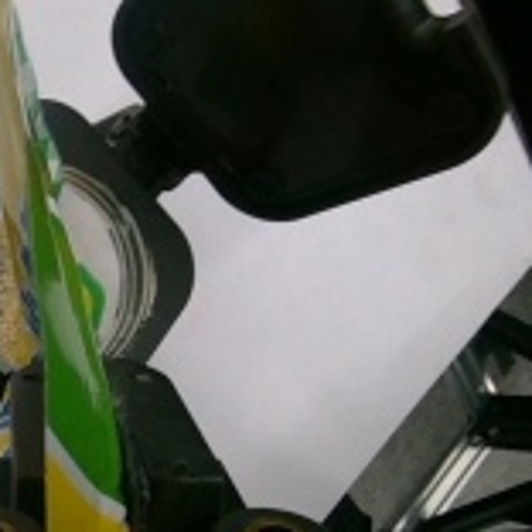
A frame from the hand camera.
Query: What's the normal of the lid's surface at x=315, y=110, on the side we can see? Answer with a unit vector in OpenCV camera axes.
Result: (-0.37, 0.64, -0.67)
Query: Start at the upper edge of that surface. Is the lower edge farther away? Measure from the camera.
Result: Yes.
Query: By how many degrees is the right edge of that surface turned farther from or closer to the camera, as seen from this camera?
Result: Closer to the camera by 22 degrees.
